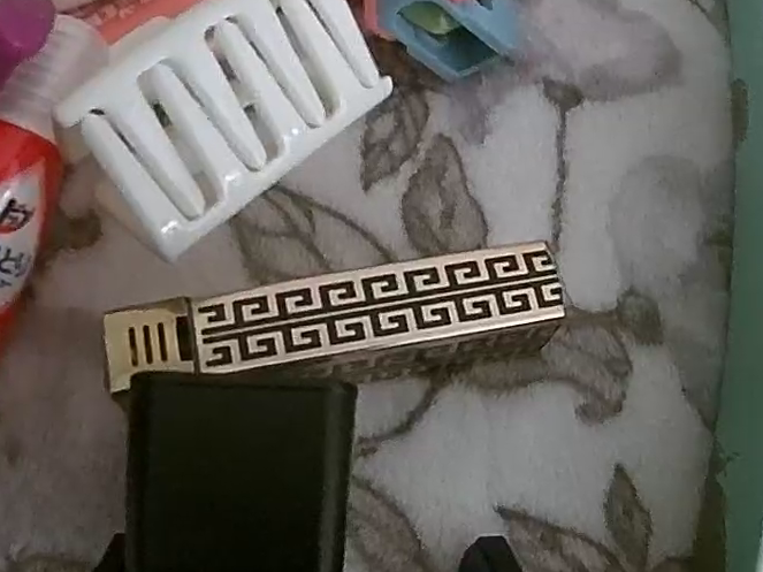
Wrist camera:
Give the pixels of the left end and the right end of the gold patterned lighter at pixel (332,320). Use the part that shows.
(102,357) and (563,286)

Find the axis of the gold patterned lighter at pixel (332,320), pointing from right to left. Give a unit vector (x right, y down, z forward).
[-0.98, 0.14, -0.17]

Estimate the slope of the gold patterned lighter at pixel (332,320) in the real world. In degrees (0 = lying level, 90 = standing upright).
0 degrees.

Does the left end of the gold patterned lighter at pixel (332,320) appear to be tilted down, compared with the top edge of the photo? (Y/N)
Y

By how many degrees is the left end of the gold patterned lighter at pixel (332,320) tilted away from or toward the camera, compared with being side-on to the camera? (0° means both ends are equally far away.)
6 degrees toward the camera.

